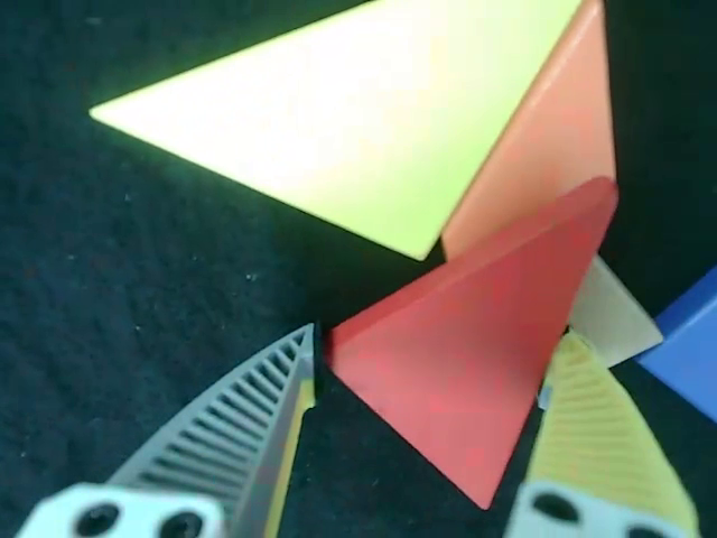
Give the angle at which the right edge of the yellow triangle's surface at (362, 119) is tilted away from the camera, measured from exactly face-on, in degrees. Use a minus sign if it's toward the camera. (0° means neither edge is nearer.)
2
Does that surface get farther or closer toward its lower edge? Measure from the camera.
farther
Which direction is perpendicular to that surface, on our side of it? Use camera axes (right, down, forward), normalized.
x=0.03, y=0.42, z=-0.91
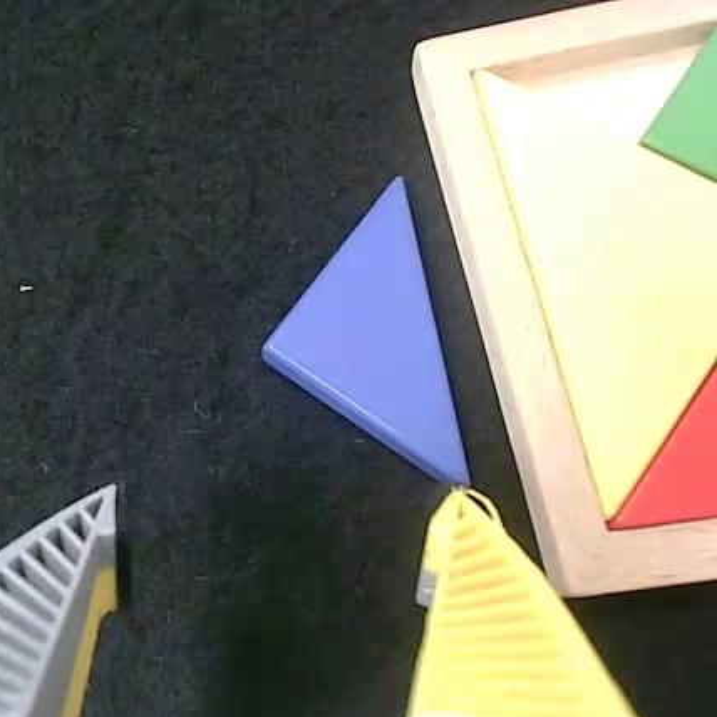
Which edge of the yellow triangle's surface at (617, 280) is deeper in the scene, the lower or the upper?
upper
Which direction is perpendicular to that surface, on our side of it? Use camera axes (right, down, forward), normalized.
x=0.11, y=-0.32, z=-0.94
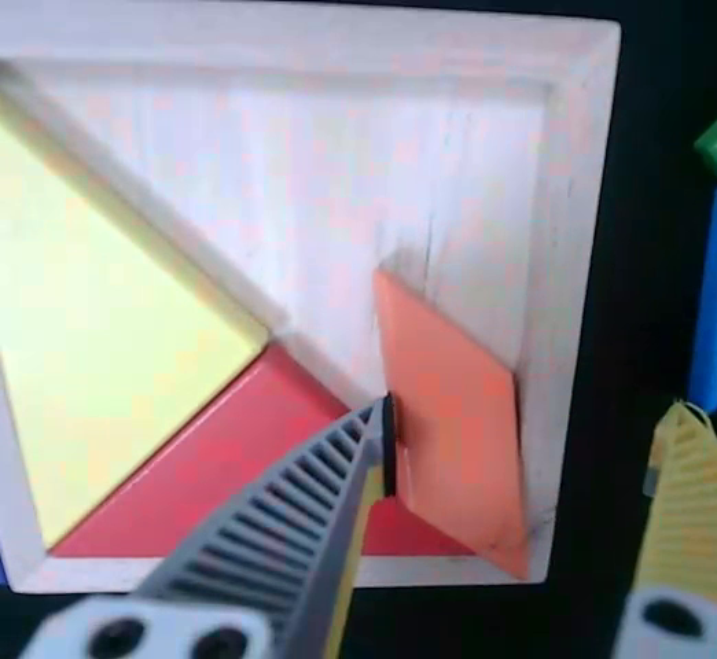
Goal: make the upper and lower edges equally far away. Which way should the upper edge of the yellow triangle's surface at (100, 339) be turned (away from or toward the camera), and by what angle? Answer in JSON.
{"turn": "away", "degrees": 22}
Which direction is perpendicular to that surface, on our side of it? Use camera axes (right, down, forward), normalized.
x=-0.02, y=0.34, z=-0.94
